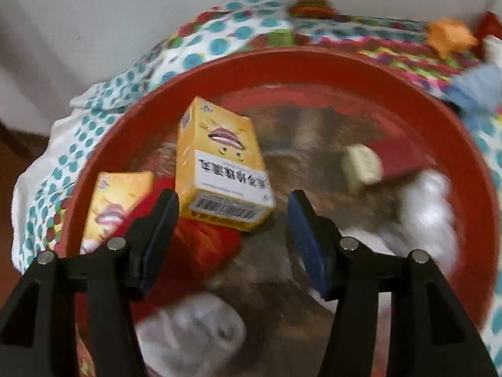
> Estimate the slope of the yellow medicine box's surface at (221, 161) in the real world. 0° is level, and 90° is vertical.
42 degrees.
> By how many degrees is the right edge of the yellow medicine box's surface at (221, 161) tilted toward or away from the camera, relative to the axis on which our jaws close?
29 degrees away.
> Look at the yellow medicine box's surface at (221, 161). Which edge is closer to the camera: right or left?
Left.
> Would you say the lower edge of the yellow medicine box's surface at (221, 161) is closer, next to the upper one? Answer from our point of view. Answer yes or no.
Yes.
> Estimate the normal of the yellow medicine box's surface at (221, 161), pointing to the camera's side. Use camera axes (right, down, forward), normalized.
x=0.54, y=-0.54, z=-0.65
